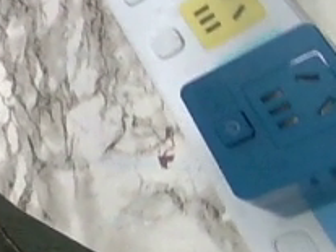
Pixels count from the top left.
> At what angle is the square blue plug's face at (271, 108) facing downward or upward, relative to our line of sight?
13 deg up
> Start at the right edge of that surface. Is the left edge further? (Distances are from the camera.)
yes
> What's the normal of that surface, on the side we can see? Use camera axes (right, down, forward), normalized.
(-0.35, -0.20, -0.91)
